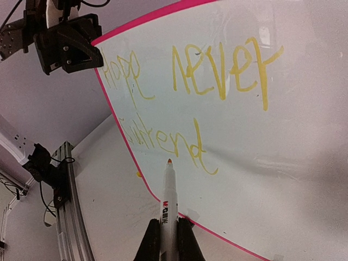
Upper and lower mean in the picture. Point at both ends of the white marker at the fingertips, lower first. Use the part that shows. (166, 260) and (171, 159)
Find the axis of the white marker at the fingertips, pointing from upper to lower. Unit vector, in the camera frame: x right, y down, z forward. (-0.01, 0.43, -0.90)
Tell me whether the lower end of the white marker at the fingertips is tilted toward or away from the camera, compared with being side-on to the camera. toward
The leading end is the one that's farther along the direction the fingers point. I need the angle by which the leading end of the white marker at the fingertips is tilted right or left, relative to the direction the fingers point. 2° right
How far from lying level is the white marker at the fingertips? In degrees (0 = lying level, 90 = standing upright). 17°
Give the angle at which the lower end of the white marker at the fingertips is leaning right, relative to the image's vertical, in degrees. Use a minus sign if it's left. -3
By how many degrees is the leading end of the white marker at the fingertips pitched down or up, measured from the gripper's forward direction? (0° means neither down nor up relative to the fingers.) 1° down
